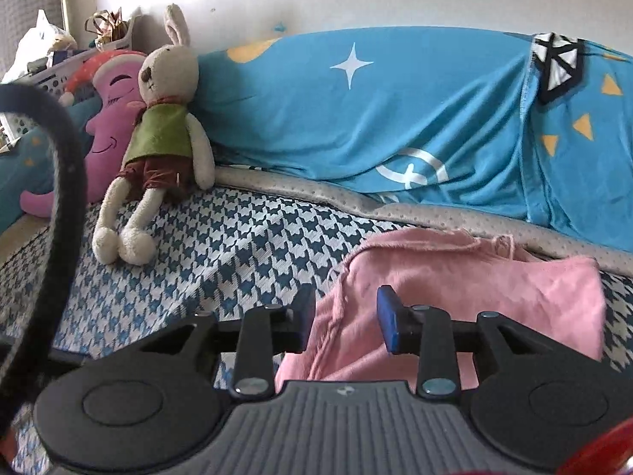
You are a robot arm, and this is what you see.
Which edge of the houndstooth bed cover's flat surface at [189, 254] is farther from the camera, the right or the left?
the left edge
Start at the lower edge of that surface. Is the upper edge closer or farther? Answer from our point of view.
farther
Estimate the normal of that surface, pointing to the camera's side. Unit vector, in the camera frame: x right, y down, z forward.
x=-0.19, y=-0.74, z=-0.64
